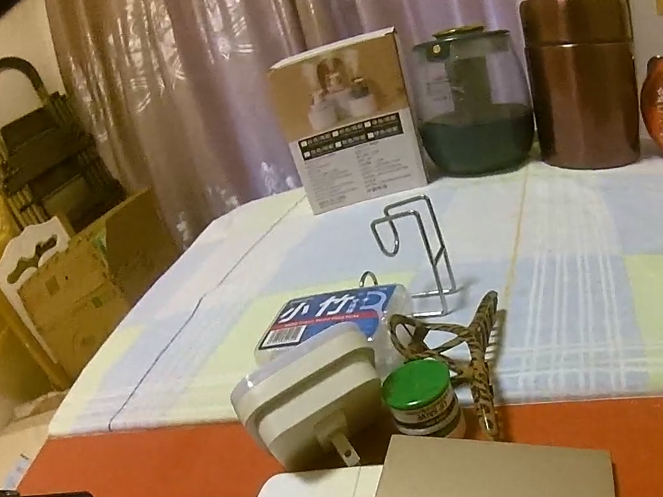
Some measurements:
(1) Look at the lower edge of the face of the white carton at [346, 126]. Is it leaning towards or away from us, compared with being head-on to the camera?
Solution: away
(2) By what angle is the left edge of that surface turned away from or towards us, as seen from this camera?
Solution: 8° away
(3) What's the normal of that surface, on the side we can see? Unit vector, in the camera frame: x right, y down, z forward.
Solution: (-0.14, 0.41, -0.90)
